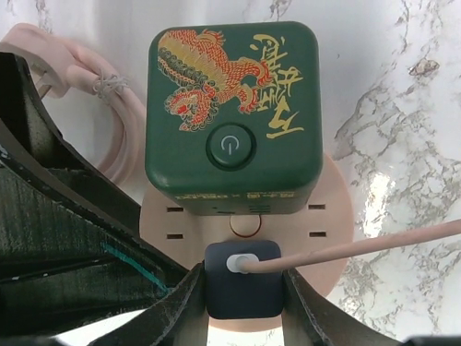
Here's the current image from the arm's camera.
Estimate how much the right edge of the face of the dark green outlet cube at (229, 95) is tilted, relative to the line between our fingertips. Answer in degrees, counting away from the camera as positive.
-5
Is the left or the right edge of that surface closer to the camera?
The right edge.
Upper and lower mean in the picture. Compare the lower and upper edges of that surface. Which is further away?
The upper edge.
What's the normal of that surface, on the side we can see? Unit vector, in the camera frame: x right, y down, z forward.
(-0.14, -0.17, -0.98)
